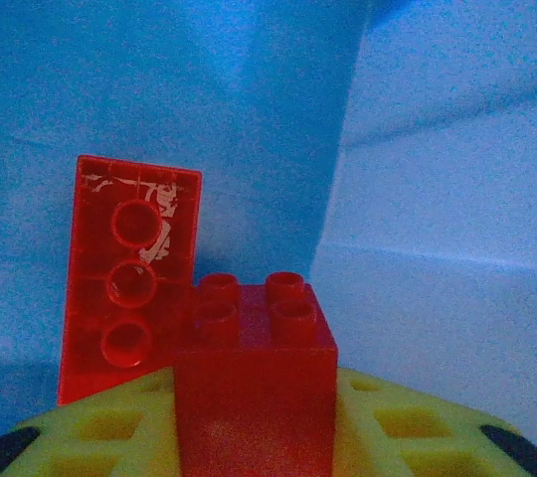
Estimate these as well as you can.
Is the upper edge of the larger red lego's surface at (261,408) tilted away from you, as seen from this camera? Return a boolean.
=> False
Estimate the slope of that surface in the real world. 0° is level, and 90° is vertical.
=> 19°.
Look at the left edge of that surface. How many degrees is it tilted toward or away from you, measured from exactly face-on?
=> Toward me by 3°.
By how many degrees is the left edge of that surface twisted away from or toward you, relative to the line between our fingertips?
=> Toward me by 2°.
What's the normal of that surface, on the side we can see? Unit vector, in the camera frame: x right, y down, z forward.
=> (0.07, 0.16, -0.98)
